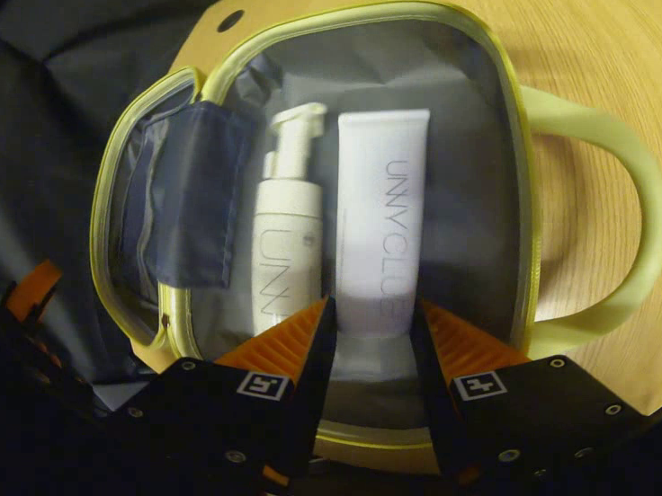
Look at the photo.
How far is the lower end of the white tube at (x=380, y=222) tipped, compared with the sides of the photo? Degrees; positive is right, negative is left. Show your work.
Ends: lower (x=374, y=337); upper (x=385, y=107)
Result: -3
